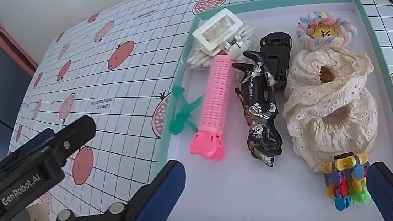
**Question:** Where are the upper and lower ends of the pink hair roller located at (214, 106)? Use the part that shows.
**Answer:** (224, 53) and (206, 158)

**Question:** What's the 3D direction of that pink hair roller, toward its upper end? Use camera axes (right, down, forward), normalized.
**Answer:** (0.19, -0.95, 0.26)

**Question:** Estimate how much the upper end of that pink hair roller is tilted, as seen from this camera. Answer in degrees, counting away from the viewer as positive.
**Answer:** 18

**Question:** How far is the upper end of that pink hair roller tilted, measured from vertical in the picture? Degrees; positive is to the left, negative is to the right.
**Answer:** -10

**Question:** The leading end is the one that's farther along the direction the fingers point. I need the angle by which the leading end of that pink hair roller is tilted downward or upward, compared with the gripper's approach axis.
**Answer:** 54 degrees upward

